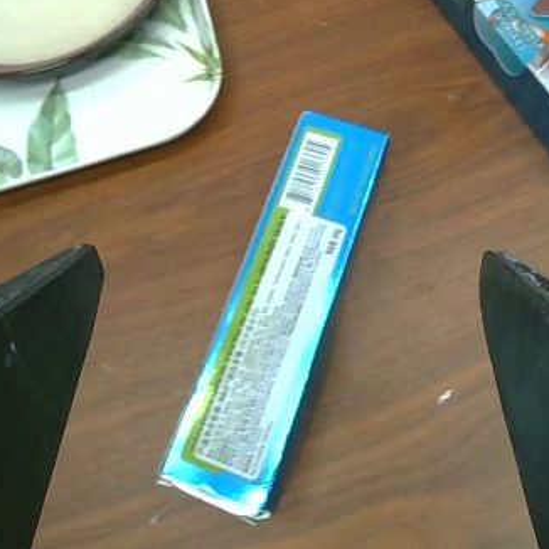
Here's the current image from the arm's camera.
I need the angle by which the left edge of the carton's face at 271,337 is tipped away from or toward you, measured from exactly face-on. away from me by 8 deg
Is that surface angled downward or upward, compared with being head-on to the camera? upward
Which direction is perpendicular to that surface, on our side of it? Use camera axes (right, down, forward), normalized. [-0.13, -0.25, -0.96]
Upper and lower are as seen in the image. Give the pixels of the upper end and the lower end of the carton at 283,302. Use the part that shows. 345,119 and 213,508
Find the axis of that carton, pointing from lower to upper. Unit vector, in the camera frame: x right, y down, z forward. [0.32, -0.93, 0.20]
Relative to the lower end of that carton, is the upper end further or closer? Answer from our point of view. further
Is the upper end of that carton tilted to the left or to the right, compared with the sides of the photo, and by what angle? to the right by 19 deg
